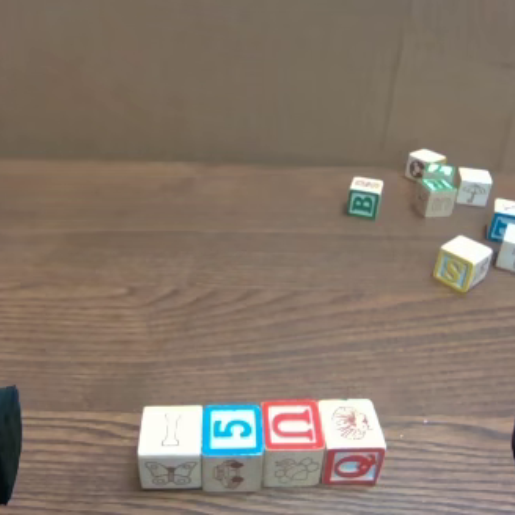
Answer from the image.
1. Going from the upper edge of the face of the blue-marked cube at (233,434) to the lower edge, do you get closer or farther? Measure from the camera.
closer
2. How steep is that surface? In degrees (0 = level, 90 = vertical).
0°
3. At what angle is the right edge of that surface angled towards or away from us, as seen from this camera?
away by 1°
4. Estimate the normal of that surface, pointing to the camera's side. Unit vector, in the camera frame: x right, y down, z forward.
(0.04, -0.83, -0.55)
